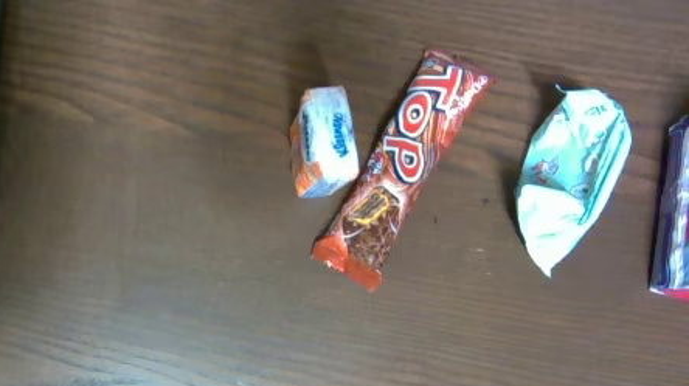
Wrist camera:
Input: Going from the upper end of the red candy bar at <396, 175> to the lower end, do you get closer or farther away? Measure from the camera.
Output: closer
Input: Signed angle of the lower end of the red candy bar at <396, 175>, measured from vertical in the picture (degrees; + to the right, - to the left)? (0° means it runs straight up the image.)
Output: -30
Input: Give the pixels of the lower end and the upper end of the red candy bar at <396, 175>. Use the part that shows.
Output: <339, 274> and <462, 60>
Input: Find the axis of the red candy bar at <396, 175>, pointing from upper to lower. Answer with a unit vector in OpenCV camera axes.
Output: [-0.46, 0.83, -0.31]
